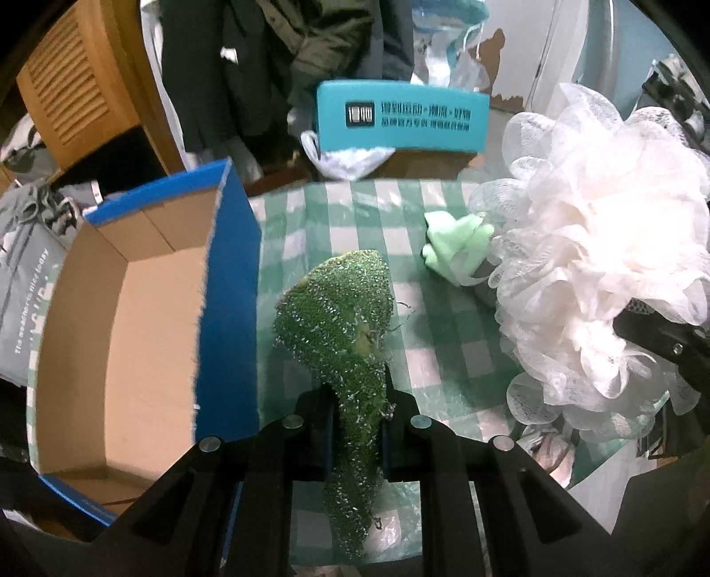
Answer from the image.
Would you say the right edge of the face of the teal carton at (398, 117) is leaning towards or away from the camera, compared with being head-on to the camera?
Away from the camera.
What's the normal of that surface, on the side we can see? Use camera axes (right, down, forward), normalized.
x=0.17, y=0.67, z=-0.73
